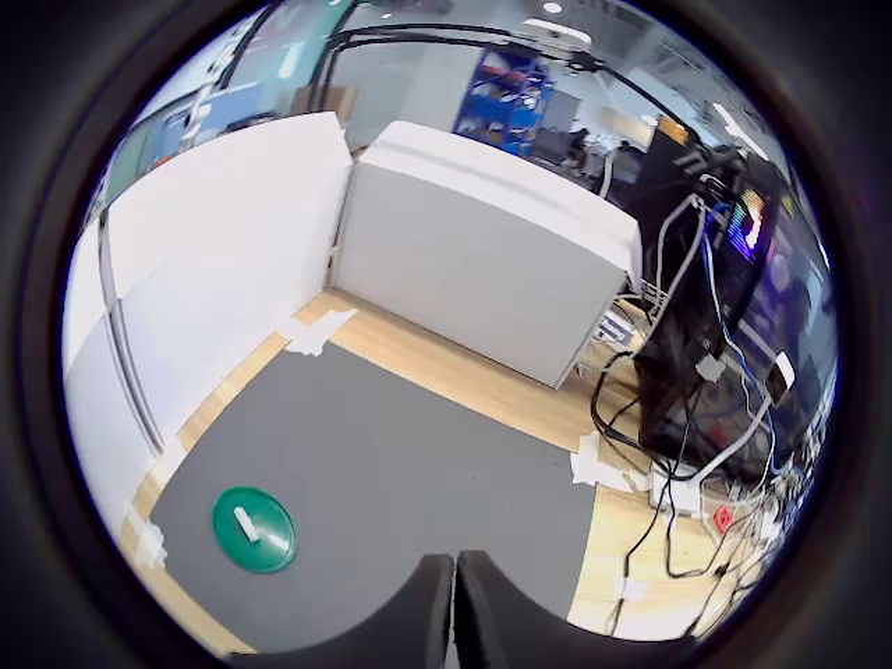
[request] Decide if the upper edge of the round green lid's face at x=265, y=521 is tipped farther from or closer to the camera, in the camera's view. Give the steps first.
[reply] Normal (right, down, forward): (0.25, -0.76, -0.60)
Result: farther
